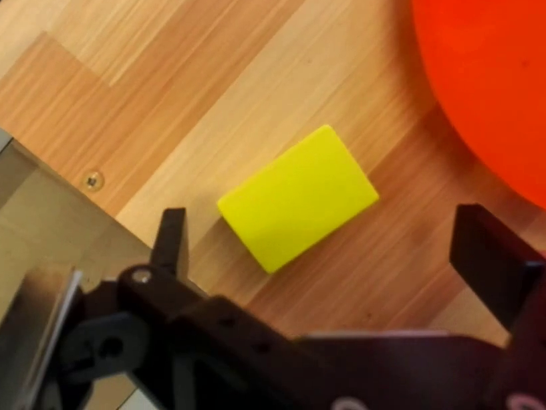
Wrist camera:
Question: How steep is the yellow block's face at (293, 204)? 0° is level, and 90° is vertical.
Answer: 5°

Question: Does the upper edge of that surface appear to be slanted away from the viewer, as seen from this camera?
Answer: Nope

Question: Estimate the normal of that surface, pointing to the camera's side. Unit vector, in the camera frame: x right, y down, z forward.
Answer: [0.07, 0.17, -0.98]

